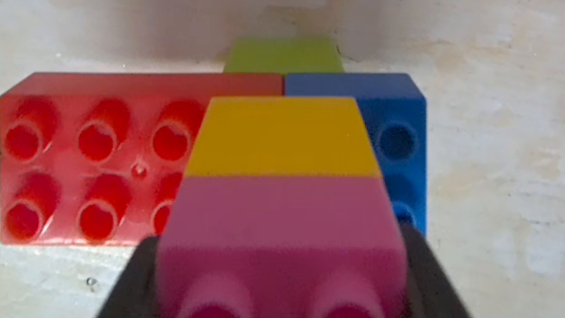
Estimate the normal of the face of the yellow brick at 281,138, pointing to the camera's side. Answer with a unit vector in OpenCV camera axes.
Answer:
x=0.03, y=-0.91, z=-0.42
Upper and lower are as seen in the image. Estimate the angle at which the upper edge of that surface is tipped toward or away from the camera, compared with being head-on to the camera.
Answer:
67° away
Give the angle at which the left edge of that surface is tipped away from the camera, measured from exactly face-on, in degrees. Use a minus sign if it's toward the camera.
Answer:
-4
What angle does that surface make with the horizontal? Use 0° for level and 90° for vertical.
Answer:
87°
